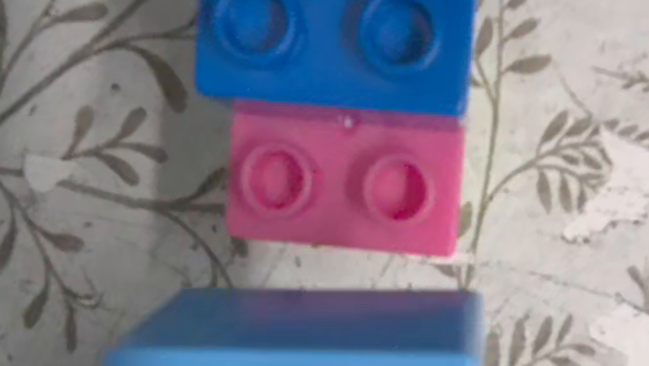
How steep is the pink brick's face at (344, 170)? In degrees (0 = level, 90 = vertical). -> 10°.
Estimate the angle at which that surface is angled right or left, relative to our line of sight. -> Left by 11°.
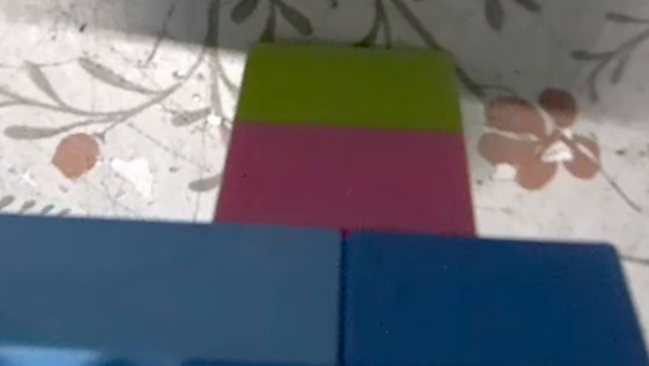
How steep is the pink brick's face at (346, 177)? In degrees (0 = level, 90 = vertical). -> 86°.
